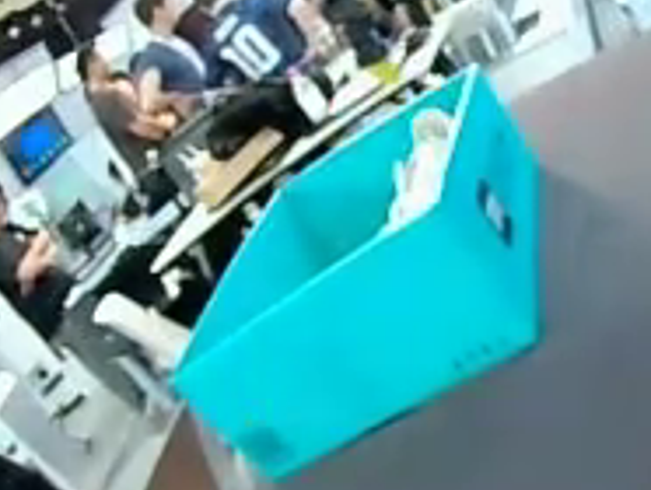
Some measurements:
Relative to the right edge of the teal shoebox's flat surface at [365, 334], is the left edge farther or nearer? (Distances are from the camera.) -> Farther
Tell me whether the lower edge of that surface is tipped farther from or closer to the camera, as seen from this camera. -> Farther from the camera
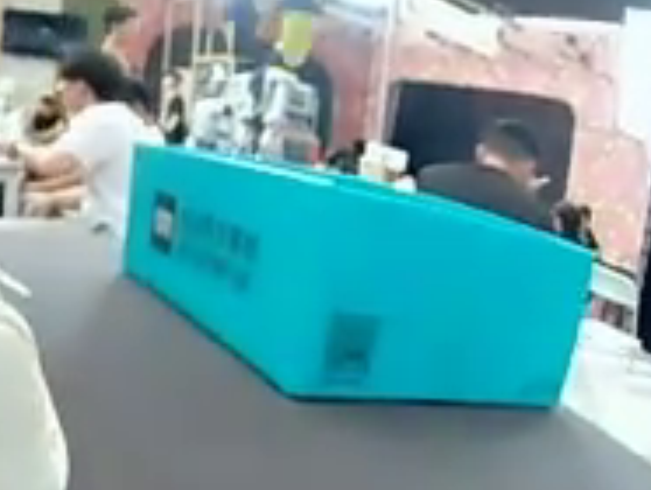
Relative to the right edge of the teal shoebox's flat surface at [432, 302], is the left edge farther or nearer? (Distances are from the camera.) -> Nearer
